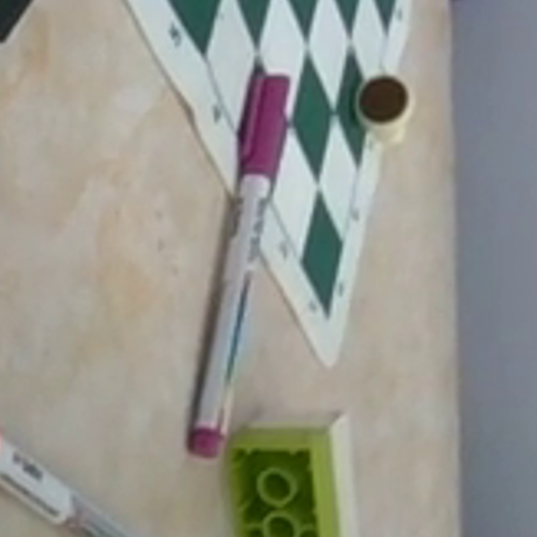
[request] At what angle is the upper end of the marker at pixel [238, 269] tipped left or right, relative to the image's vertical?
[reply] 11 degrees right
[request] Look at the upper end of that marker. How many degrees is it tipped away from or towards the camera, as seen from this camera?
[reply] 26 degrees away from the camera
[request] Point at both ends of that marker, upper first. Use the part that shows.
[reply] [275, 74] and [203, 456]
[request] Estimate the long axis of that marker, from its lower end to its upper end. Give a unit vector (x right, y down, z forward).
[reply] x=0.15, y=-0.89, z=0.43
